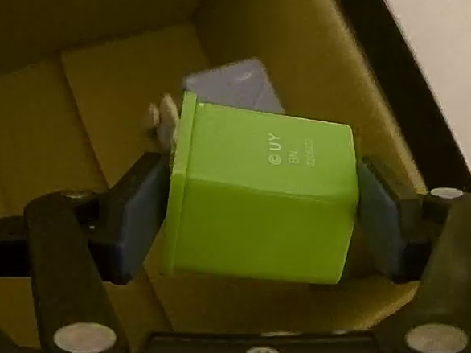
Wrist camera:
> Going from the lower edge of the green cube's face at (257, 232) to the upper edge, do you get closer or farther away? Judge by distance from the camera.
Closer
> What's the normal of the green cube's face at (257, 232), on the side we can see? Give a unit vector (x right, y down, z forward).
x=0.02, y=0.46, z=-0.89
